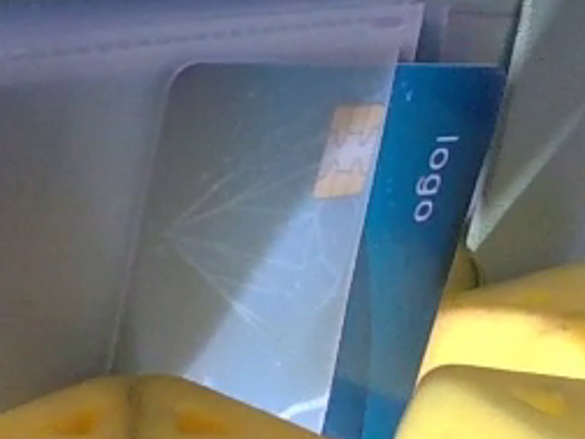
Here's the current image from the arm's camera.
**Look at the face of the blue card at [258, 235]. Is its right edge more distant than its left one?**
Yes.

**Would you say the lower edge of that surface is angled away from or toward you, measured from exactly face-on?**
Away from me.

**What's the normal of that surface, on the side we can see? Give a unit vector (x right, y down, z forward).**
x=0.65, y=0.41, z=-0.63

